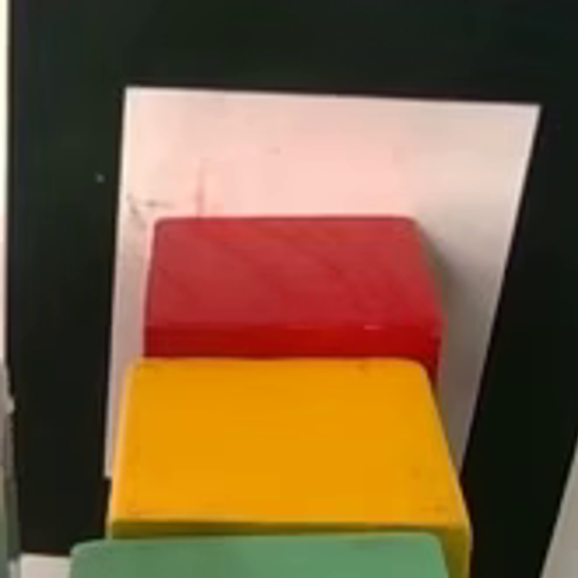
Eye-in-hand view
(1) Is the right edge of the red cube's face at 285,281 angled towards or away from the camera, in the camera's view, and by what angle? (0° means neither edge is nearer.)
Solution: away by 3 deg
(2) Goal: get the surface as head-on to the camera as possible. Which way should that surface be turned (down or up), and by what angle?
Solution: turn it down by 66 deg
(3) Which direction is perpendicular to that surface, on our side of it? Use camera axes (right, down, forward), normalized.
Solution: [0.03, -0.91, -0.42]
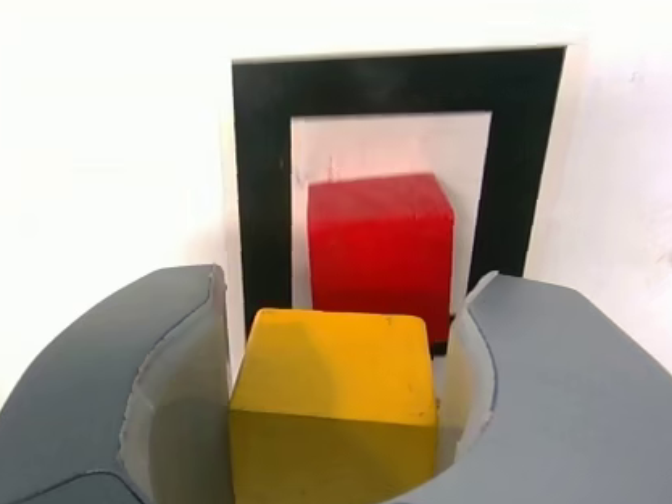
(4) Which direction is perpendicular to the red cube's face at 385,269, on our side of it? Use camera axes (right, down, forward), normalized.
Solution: [0.02, 0.32, -0.95]
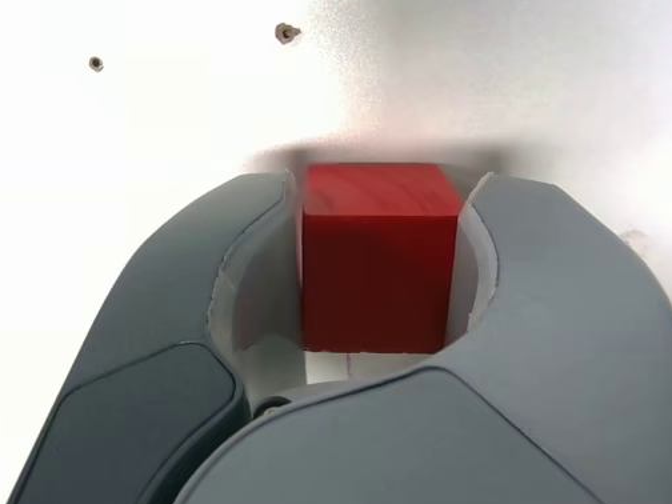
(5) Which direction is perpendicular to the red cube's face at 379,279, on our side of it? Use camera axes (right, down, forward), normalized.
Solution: [-0.01, 0.28, -0.96]
